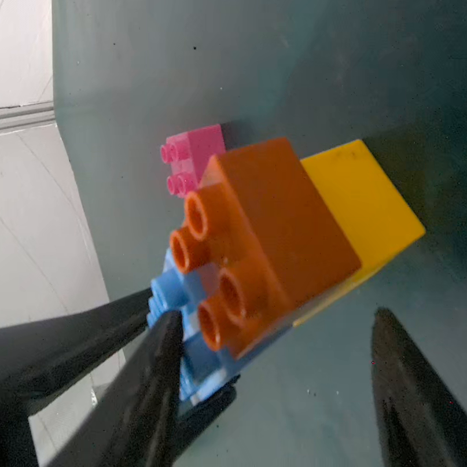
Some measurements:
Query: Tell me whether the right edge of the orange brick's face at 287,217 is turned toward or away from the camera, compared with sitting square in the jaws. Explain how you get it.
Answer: Normal (right, down, forward): [0.27, -0.41, -0.87]
Line between the fingertips: [1.00, 0.02, -0.08]
Result: away from the camera
